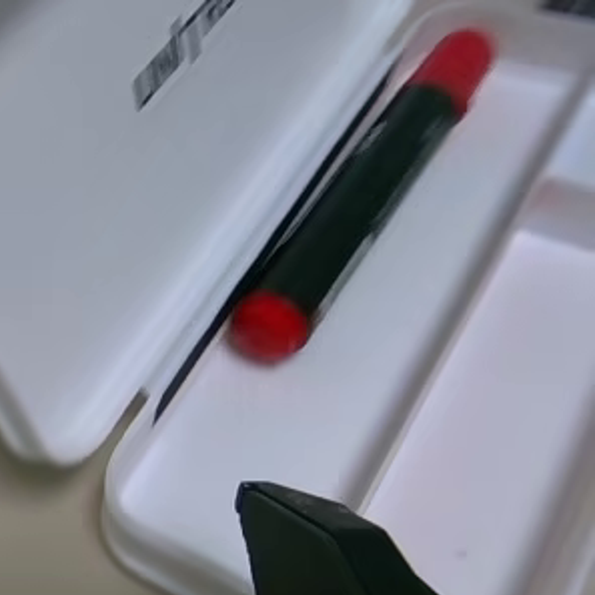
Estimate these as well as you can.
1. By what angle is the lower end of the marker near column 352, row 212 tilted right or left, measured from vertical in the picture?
Left by 36 degrees.
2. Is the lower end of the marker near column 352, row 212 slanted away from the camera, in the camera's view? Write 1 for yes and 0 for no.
0
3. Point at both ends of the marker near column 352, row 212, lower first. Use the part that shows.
column 250, row 357 and column 481, row 32
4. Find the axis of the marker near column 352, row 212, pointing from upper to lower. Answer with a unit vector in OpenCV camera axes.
(-0.40, 0.61, -0.68)
